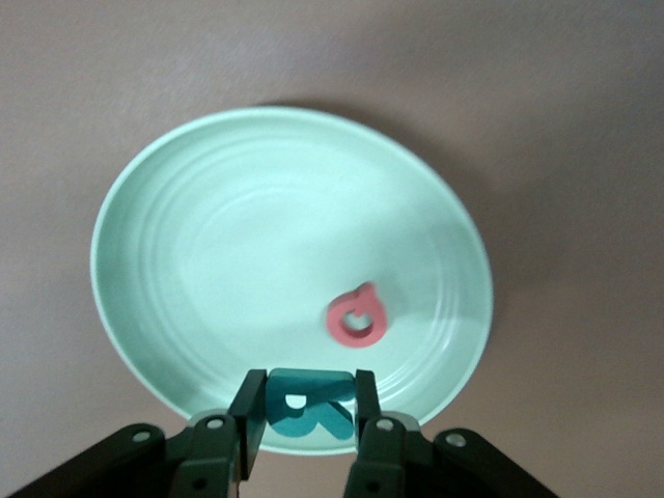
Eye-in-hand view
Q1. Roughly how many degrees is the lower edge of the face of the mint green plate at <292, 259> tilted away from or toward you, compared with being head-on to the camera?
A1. 27° away from me.

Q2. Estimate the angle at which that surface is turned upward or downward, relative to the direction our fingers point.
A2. 20° downward.

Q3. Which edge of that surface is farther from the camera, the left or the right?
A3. The left edge.

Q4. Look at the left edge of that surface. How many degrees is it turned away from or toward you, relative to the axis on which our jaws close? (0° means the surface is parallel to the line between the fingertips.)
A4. 6° away from me.

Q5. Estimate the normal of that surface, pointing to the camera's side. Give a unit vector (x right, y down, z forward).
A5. x=-0.11, y=0.41, z=-0.90

